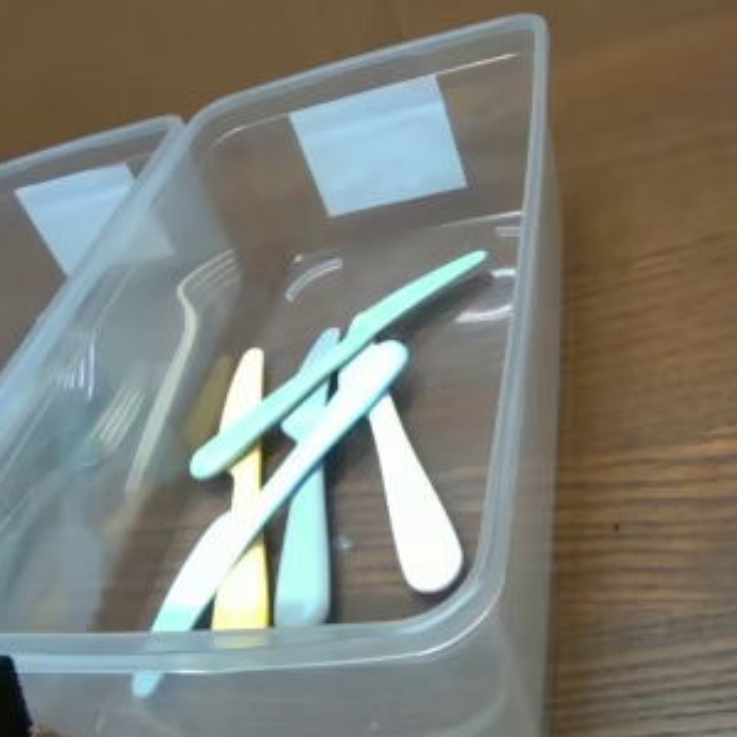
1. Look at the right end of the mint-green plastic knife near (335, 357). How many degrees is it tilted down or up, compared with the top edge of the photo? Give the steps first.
Ends: right (476, 242); left (193, 474)
Result: up by 39°
